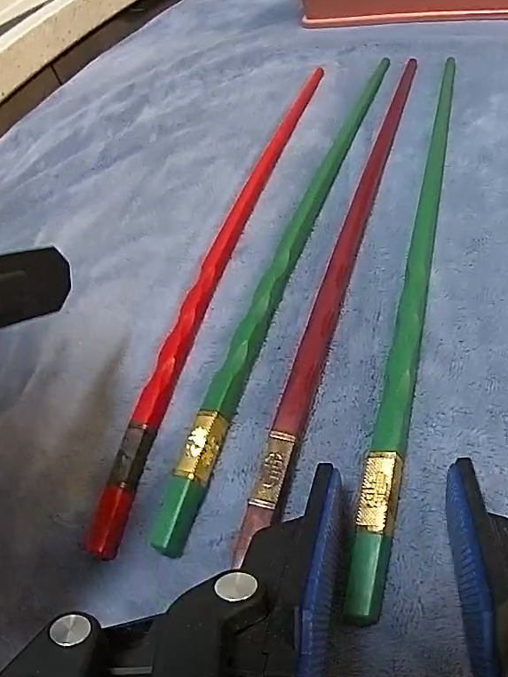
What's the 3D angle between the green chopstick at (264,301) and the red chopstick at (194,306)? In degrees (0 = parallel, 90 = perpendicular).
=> 3°
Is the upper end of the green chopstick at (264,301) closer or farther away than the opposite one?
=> farther away
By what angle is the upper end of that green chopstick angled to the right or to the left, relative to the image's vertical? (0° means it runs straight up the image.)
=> to the right by 25°
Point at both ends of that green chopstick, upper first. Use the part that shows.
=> (388,58) and (162,553)
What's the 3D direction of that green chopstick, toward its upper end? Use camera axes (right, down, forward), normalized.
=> [0.35, -0.79, 0.50]
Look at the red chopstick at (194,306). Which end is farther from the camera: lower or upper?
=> the upper end
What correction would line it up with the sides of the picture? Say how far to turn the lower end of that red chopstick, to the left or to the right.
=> turn it to the right by 25°
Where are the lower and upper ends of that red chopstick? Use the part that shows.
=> (98,556) and (321,68)
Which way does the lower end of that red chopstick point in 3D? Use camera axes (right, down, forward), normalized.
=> [-0.30, 0.81, -0.51]
